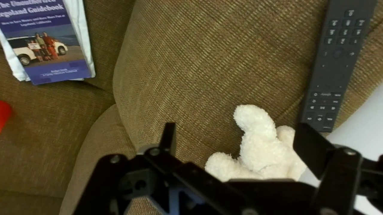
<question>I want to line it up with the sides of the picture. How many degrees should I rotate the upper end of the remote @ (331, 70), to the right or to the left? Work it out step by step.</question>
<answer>Ends: upper (353, 0); lower (313, 130)
Result: Turn it 17 deg left</answer>
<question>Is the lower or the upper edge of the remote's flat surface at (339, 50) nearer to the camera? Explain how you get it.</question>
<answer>Normal (right, down, forward): [-0.14, 0.37, -0.92]
Result: Upper</answer>
